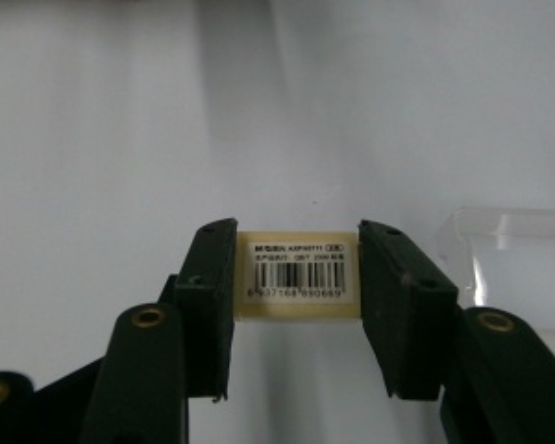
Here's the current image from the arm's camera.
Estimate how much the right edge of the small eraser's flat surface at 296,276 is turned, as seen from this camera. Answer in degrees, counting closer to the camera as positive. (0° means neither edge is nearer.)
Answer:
-3
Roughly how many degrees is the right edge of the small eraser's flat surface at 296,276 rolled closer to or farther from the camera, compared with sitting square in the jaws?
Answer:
3 degrees closer
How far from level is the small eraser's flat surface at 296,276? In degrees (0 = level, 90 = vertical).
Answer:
8 degrees
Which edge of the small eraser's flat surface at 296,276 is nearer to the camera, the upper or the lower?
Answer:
Lower
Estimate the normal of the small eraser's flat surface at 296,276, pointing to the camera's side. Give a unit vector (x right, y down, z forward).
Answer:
x=0.01, y=-0.29, z=-0.96
